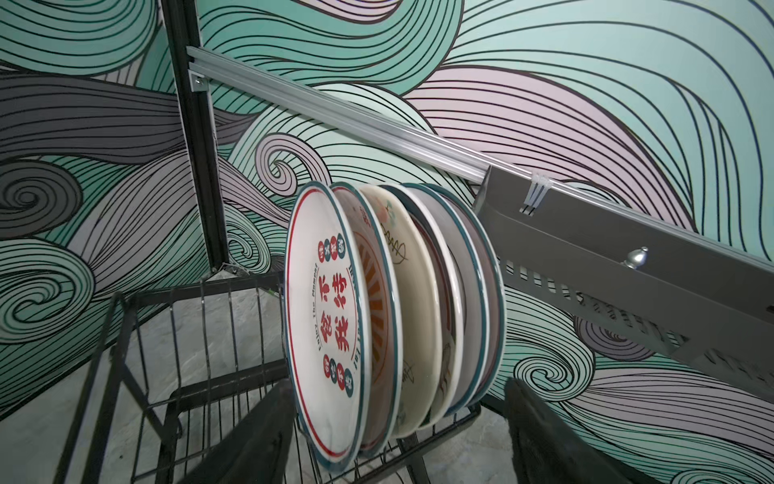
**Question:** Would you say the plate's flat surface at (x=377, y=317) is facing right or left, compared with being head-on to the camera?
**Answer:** Left

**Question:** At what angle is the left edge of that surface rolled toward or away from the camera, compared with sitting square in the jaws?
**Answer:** Away from the camera by 52°

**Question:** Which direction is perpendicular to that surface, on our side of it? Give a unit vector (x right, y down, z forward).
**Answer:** x=-0.80, y=0.00, z=-0.60

